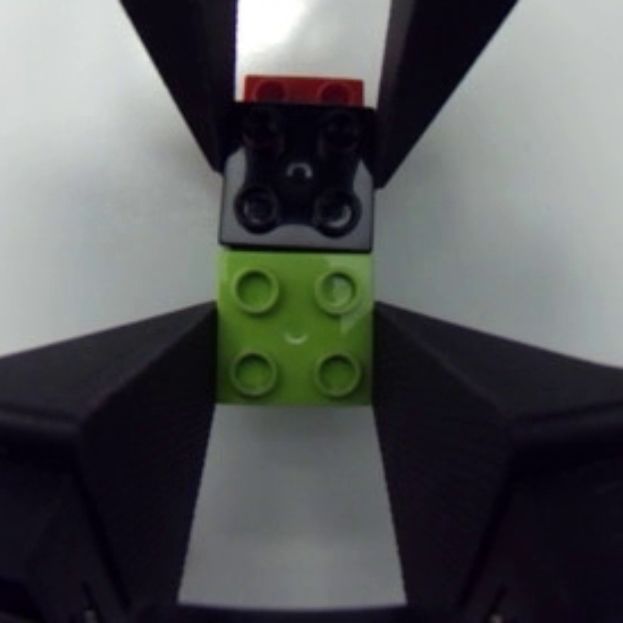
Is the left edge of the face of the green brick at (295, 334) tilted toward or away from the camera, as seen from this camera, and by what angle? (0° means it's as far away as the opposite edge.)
4 deg toward.

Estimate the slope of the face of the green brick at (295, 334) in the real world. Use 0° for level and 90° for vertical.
1 deg.

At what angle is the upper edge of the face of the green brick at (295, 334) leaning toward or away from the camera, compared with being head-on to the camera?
3 deg toward.

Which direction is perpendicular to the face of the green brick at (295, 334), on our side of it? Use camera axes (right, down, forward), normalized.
(0.10, 0.01, -1.00)

